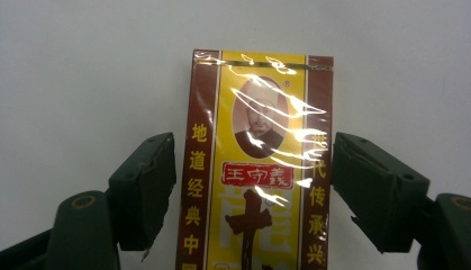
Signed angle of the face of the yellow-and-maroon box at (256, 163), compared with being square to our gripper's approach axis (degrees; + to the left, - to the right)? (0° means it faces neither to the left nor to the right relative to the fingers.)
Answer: 0
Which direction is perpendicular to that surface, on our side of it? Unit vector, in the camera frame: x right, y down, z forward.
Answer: x=0.02, y=-0.06, z=-1.00
